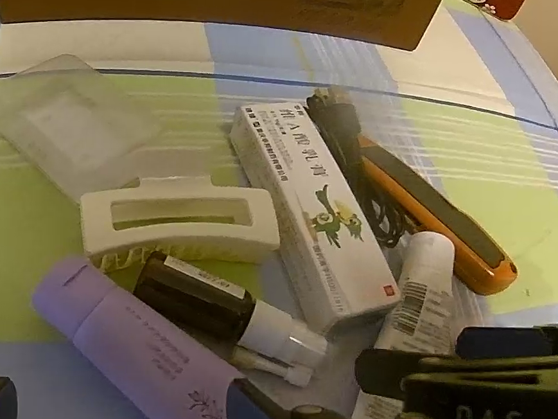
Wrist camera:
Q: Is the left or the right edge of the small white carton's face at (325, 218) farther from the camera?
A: Right
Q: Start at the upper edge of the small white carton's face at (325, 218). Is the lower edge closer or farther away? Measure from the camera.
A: Closer
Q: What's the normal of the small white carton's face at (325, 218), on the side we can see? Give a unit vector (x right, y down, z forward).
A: (0.30, -0.57, -0.76)
